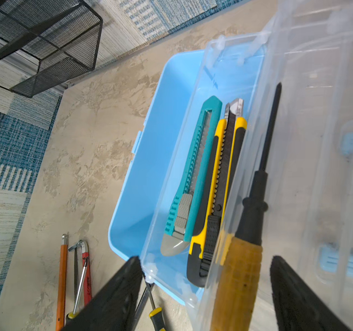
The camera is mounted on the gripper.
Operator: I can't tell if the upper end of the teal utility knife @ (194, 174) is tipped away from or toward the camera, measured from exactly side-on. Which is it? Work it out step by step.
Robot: Ends: upper (215, 96); lower (172, 258)
Axis, lower to upper (right, down, forward): x=0.29, y=-0.94, z=0.16
Result: away from the camera
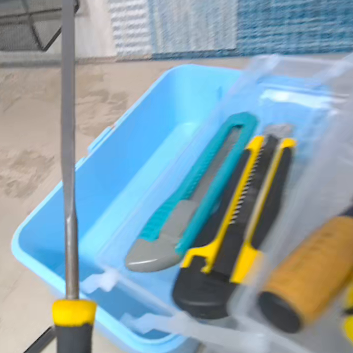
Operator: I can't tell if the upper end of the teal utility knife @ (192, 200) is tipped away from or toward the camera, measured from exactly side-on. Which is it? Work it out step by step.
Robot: Ends: upper (250, 113); lower (140, 278)
Axis, lower to upper (right, down, forward): x=0.47, y=-0.62, z=0.63
Result: away from the camera
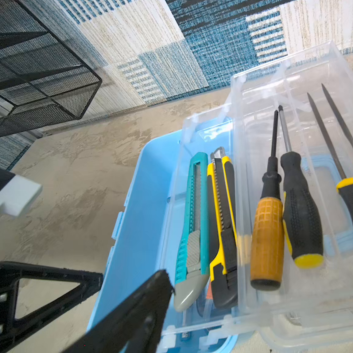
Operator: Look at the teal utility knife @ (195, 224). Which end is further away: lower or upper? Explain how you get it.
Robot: Ends: upper (199, 152); lower (191, 310)
Axis, lower to upper (right, down, forward): x=0.09, y=-0.76, z=0.65
Result: the upper end
